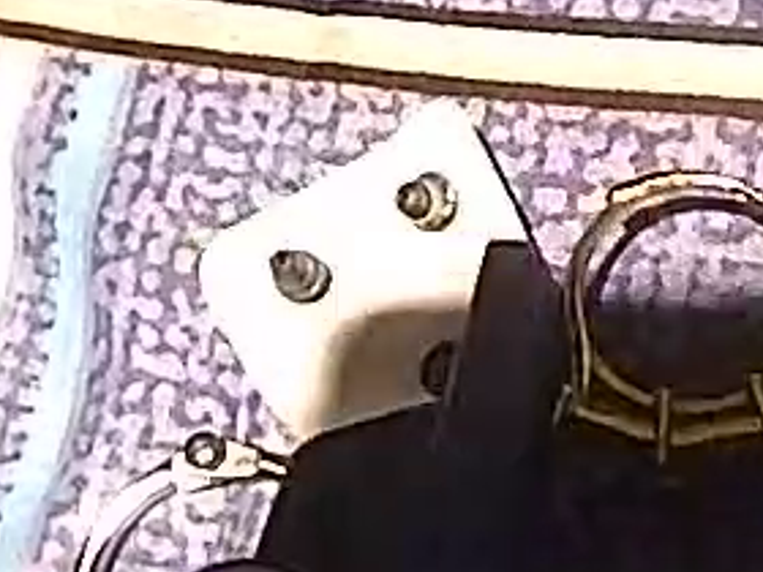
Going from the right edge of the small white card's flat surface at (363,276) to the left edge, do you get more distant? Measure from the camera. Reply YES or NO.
YES
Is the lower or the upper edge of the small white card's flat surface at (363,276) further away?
Upper
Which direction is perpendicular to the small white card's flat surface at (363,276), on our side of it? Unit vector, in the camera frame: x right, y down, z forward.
x=-0.28, y=-0.20, z=-0.94
